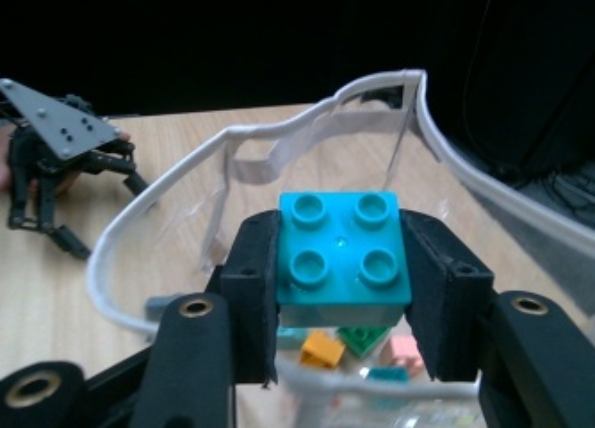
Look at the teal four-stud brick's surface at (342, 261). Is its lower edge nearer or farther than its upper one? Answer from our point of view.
Nearer

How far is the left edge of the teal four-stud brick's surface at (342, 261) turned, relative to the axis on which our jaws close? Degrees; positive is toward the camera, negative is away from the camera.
-2

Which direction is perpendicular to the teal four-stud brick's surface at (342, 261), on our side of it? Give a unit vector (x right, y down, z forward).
(-0.05, -0.52, -0.85)

